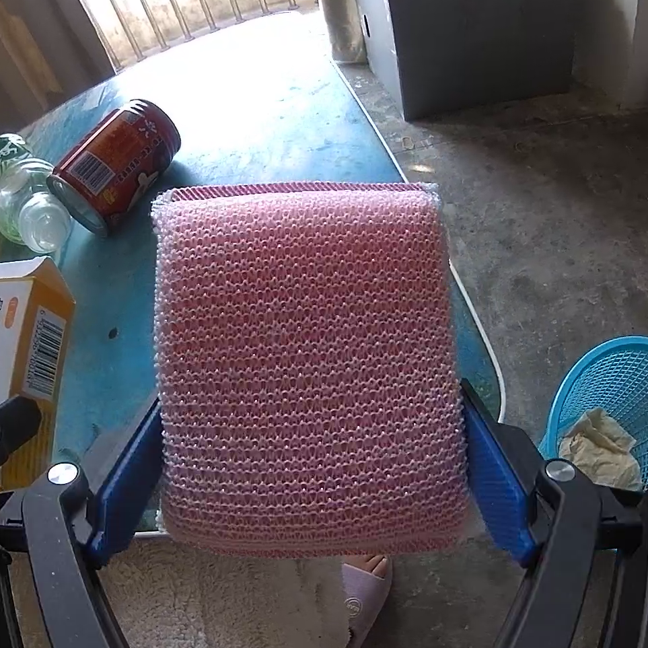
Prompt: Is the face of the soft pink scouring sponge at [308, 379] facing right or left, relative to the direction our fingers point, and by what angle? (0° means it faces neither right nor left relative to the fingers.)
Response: 1 deg right.

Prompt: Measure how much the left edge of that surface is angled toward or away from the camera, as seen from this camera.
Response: 1 deg toward.

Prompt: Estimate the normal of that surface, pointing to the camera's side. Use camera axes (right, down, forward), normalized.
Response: x=0.05, y=-0.25, z=-0.97

